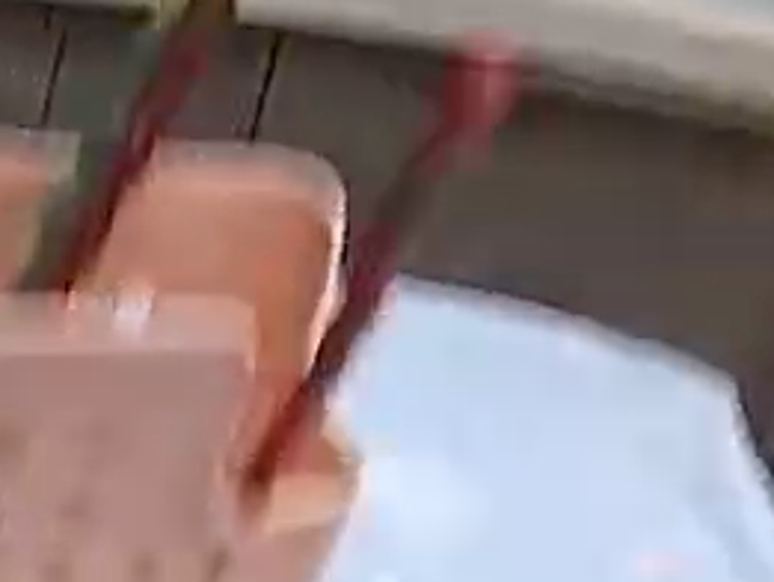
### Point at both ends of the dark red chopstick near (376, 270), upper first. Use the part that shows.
(495, 43) and (250, 495)

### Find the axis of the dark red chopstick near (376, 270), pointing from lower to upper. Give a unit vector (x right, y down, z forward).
x=0.33, y=-0.56, z=-0.76

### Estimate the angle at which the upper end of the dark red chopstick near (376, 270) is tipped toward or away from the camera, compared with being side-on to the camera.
50° toward the camera

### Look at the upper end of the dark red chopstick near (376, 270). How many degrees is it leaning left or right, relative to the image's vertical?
28° right

